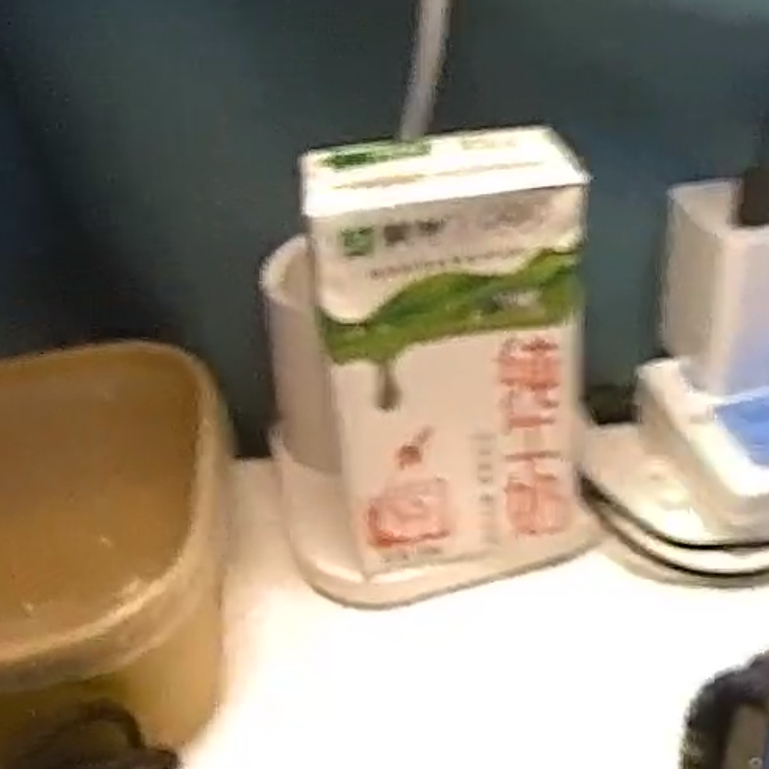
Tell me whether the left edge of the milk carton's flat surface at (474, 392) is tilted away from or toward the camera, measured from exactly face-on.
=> toward the camera
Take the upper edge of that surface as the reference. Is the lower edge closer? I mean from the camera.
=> no
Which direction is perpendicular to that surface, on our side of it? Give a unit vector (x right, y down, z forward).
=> x=0.10, y=0.51, z=-0.86
